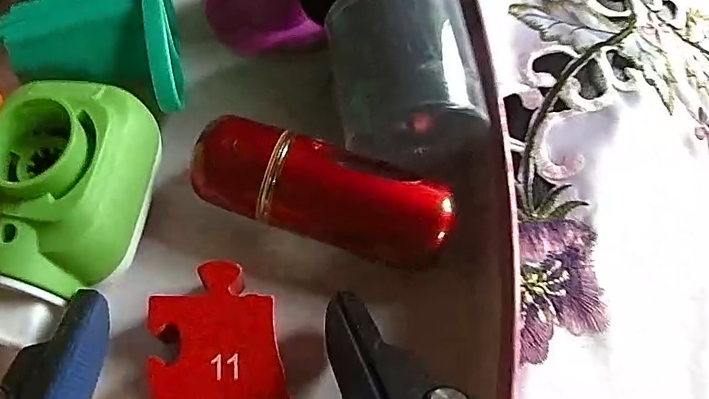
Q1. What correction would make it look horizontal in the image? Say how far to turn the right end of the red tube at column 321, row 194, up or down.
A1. turn it 20° up

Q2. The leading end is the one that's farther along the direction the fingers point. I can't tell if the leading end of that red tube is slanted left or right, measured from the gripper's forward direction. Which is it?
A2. left

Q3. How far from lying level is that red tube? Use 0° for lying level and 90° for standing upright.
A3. 4°

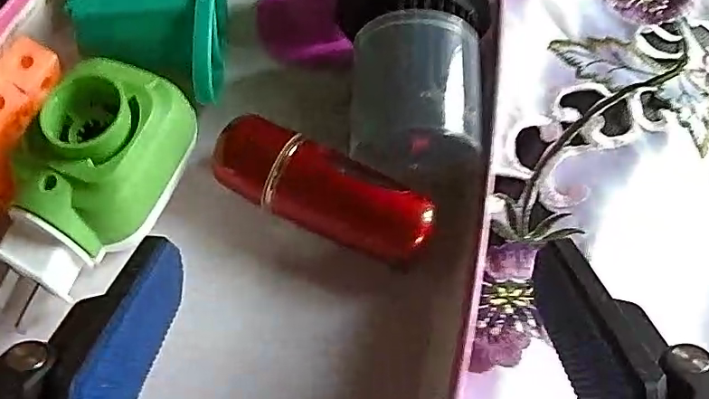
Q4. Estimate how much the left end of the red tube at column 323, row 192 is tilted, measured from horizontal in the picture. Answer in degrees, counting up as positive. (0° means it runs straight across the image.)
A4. 28

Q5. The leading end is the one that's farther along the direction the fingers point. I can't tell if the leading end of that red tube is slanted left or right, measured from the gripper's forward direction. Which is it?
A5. left

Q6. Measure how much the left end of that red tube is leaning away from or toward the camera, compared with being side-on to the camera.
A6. 7° away from the camera

